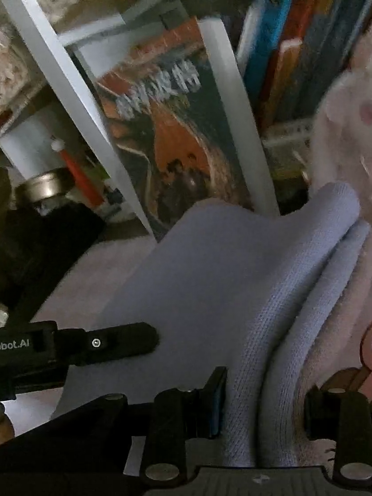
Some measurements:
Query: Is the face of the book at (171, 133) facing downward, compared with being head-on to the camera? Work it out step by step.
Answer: Normal (right, down, forward): [-0.69, 0.50, -0.53]
Result: yes
